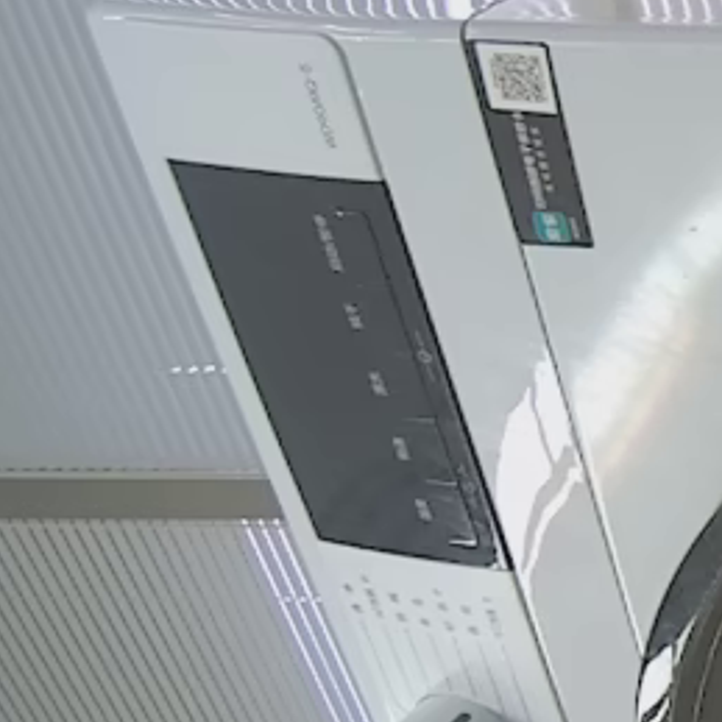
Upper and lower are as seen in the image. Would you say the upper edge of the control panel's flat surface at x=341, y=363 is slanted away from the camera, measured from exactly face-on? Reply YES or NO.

NO

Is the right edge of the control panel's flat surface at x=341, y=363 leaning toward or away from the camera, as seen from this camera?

Toward the camera.

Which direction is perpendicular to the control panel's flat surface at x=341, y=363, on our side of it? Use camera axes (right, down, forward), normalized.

[-0.53, 0.47, -0.70]

